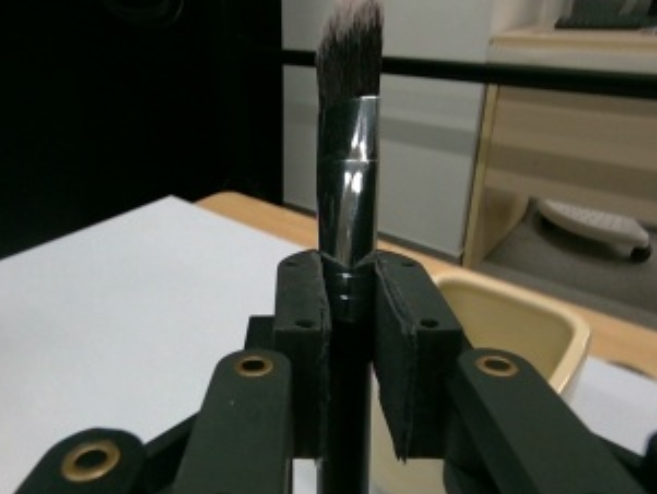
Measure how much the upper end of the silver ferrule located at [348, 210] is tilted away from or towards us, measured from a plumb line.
Away by 24°.
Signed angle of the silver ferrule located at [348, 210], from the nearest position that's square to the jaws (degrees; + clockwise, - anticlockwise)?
0
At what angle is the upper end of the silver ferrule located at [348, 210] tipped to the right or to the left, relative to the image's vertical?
Right by 1°.
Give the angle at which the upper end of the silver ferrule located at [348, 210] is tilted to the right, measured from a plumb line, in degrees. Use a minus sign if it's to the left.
-2
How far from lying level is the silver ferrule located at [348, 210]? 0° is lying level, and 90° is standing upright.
66°.
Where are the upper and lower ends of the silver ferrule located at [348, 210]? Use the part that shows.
[350, 97] and [346, 318]
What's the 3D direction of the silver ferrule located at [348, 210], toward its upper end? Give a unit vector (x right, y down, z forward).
(0.01, -1.00, -0.06)
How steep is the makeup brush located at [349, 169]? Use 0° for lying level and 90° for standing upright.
63°.
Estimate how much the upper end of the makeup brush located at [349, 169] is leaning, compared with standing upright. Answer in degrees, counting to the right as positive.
-1
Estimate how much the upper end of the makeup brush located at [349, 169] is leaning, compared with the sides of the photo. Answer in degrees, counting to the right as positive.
1
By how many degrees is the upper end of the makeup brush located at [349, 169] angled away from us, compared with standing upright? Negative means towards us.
27
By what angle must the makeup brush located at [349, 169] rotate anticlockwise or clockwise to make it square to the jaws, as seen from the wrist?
Turn it anticlockwise by 1°.
